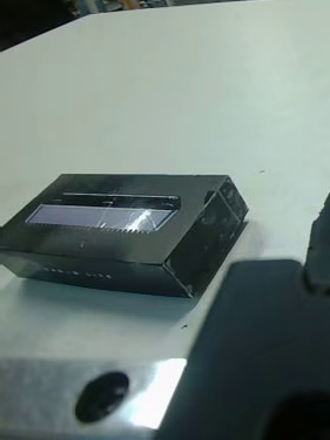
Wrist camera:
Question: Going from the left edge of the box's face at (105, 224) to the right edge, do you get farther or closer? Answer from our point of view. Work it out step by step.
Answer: Normal (right, down, forward): [-0.52, -0.63, -0.58]
Result: closer

